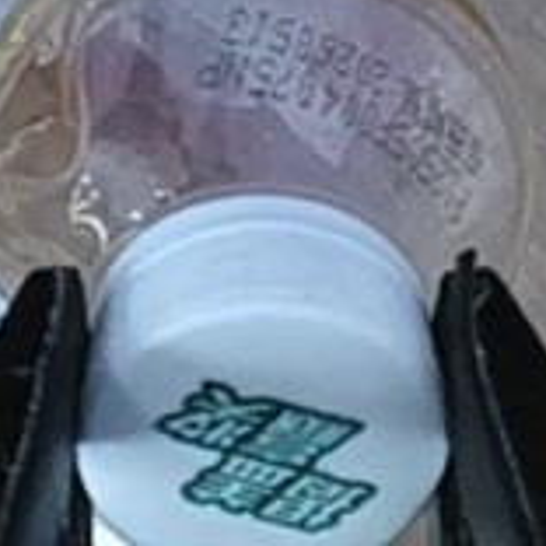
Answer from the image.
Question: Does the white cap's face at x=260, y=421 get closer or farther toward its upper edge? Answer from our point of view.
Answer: Closer

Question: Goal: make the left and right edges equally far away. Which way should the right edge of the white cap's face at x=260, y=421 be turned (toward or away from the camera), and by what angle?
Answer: Turn it 3° toward the camera

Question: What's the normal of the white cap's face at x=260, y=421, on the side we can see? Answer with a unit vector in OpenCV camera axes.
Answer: x=0.05, y=0.42, z=-0.90

